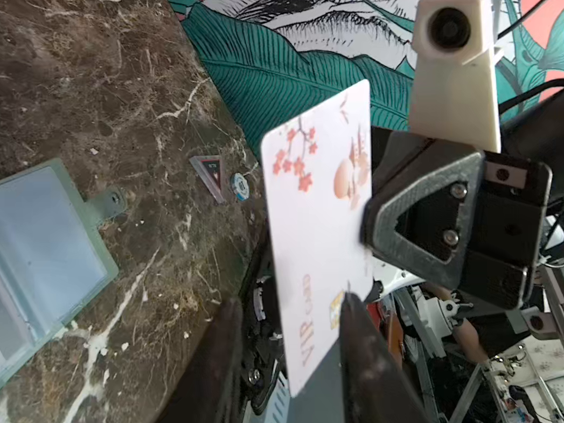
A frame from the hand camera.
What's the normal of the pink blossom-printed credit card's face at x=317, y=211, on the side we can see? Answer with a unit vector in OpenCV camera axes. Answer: [0.75, 0.31, -0.58]
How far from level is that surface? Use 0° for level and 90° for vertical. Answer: 41°.
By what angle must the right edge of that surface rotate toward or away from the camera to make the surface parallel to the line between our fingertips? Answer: Turn it 49° toward the camera.
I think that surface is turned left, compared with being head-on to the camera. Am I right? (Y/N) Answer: N
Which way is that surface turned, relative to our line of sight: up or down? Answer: Down.
